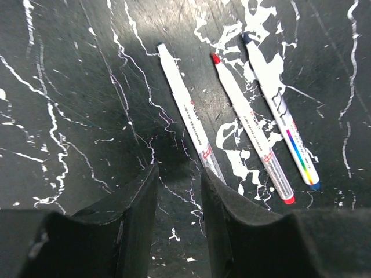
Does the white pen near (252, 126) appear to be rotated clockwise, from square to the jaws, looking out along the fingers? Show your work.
Ends: upper (214, 53); lower (291, 203)
Axis, lower to upper (right, down, forward): x=-0.52, y=-0.79, z=-0.34
Fingers: x=0.00, y=-0.76, z=0.65
Result: no

